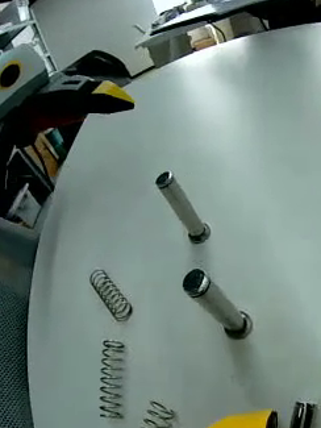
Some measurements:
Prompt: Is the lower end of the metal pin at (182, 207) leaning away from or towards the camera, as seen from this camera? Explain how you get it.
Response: Ends: lower (205, 240); upper (160, 174)
Axis, upper to lower (right, down, forward): x=0.50, y=0.62, z=0.61
Result: away

